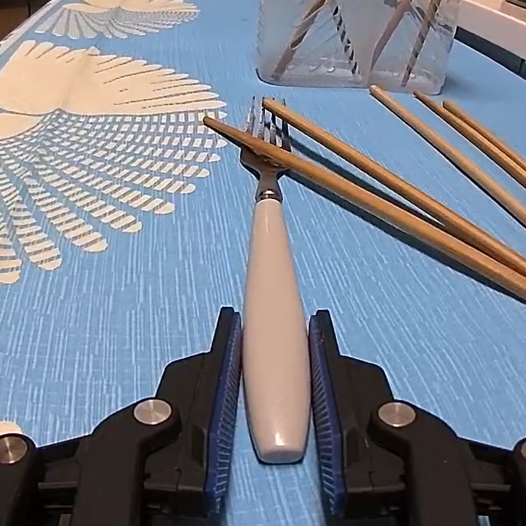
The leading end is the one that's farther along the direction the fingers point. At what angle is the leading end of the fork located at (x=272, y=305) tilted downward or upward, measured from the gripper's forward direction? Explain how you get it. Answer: Ends: upper (x=264, y=147); lower (x=280, y=462)
Axis, lower to upper (right, down, forward): [-0.02, -0.62, 0.79]
Fingers: [0.02, -0.38, 0.93]
Result: Upward by 16°
